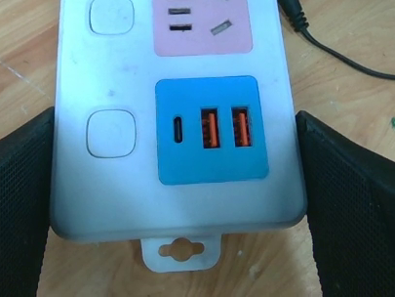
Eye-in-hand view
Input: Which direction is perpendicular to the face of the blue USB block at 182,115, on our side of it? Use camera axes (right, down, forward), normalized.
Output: x=0.06, y=-0.17, z=-0.98
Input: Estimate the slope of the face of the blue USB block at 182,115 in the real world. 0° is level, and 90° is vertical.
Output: 1°
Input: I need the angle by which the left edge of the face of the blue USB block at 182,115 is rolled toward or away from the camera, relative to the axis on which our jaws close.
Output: 2° toward
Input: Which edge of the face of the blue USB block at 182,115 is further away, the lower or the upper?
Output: upper
